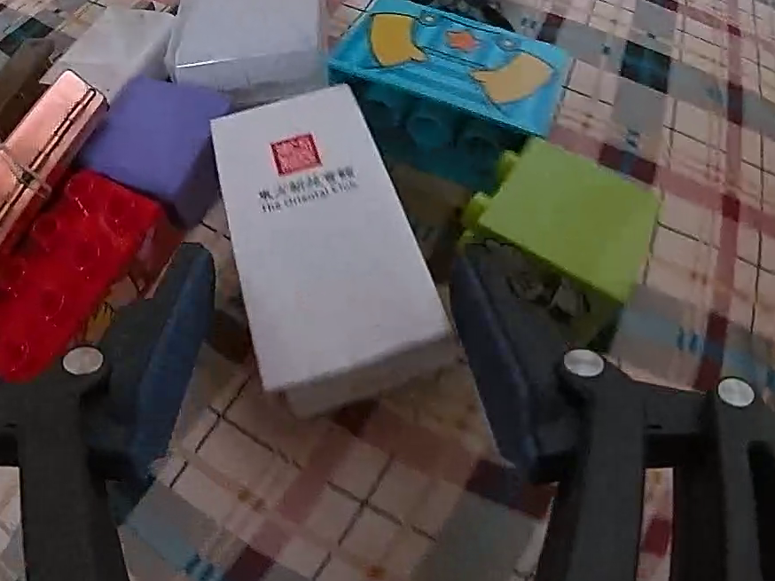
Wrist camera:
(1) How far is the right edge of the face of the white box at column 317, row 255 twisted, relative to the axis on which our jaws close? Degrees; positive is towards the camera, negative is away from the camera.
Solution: 5
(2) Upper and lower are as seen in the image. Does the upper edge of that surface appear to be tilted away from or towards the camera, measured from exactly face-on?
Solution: away from the camera
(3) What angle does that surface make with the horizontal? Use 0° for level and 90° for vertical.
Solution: 2°
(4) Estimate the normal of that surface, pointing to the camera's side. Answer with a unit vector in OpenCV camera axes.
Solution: (0.00, -0.39, -0.92)
